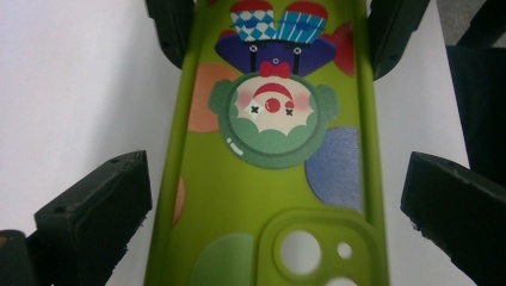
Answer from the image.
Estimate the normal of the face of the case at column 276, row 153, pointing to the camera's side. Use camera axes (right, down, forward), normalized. x=-0.01, y=-0.30, z=-0.95
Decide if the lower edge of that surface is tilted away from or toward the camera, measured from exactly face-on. Toward
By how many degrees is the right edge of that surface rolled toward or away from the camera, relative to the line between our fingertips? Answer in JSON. {"direction": "toward", "degrees": 1}
